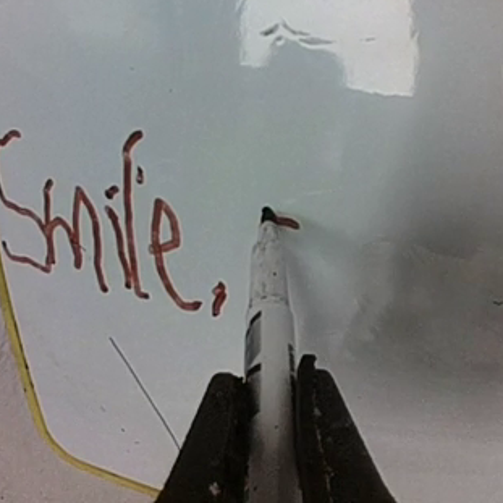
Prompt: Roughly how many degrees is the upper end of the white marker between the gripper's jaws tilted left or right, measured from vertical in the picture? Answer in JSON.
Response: {"direction": "left", "degrees": 2}

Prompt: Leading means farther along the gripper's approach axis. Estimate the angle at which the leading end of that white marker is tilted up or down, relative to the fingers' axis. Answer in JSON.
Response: {"direction": "down", "degrees": 11}

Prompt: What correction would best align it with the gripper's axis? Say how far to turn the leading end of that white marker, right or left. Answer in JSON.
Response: {"turn": "right", "degrees": 1}

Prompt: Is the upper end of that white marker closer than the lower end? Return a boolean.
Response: False

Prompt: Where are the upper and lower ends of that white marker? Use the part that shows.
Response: (266, 207) and (274, 502)

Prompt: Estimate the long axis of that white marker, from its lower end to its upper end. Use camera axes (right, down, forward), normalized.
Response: x=0.01, y=-0.49, z=0.87

